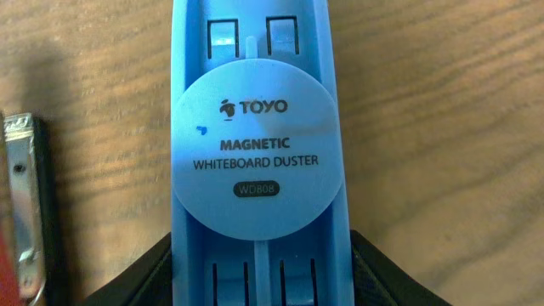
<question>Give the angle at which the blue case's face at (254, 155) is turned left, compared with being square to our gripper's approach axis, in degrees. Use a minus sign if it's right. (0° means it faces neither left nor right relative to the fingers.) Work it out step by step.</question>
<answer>Normal (right, down, forward): [0.00, -0.12, -0.99]
Fingers: [0.00, -0.42, 0.91]
Result: 0</answer>
